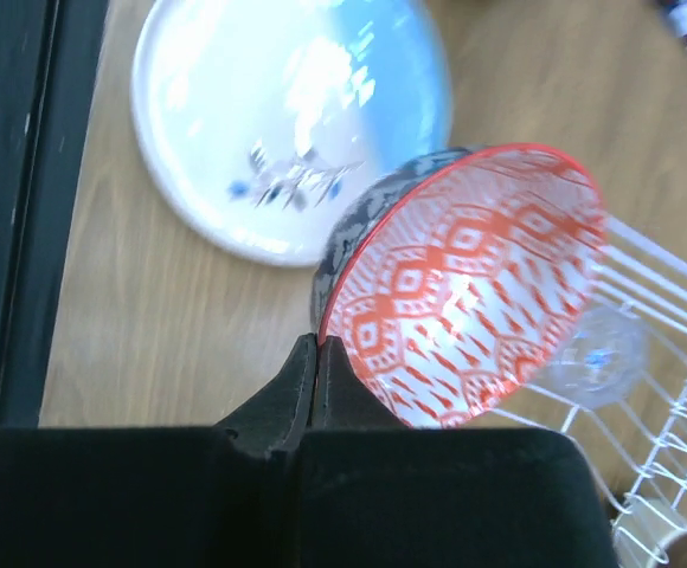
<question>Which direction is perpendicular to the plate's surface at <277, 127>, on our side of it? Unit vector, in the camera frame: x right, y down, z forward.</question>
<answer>x=0.24, y=0.14, z=-0.96</answer>
